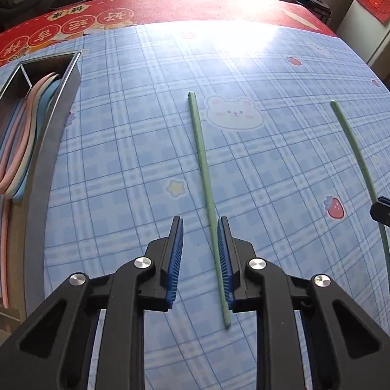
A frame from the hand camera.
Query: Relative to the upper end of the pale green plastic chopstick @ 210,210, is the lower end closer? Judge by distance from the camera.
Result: Yes.
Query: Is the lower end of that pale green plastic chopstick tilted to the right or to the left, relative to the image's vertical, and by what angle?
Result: 8 deg to the right.
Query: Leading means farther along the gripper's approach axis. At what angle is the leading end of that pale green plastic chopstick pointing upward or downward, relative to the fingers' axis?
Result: 49 deg upward.
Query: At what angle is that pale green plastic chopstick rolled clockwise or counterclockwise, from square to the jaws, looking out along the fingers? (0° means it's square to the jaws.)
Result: 9 deg counterclockwise.
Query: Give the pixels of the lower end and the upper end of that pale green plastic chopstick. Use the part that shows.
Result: 226,328 and 192,91
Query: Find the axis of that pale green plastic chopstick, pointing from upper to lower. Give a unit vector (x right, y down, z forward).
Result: (0.12, 0.94, -0.31)
